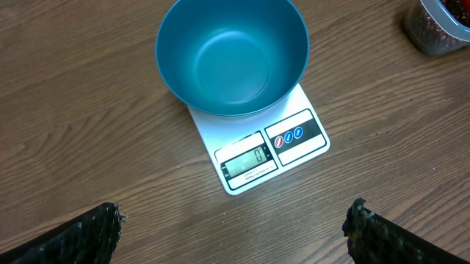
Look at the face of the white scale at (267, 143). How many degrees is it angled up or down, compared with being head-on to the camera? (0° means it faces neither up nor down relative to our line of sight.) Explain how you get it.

Normal (right, down, forward): x=0.02, y=-0.14, z=-0.99
Result: 5° up.

